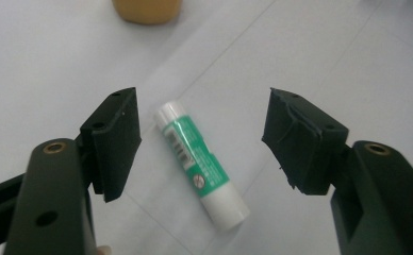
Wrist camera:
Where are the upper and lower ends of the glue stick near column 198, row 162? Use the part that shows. column 163, row 105 and column 237, row 225
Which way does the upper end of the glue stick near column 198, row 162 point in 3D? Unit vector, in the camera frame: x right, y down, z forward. (-0.53, -0.82, 0.21)
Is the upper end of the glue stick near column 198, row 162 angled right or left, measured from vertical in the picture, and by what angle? left by 32°
